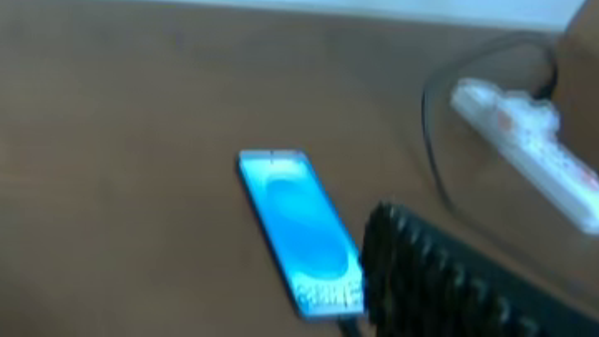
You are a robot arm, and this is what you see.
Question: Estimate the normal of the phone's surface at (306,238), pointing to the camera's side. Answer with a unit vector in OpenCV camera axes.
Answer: x=0.36, y=-0.68, z=-0.64

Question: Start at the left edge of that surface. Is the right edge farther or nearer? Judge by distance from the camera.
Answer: Farther

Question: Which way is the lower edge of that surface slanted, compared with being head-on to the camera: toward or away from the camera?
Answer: Toward

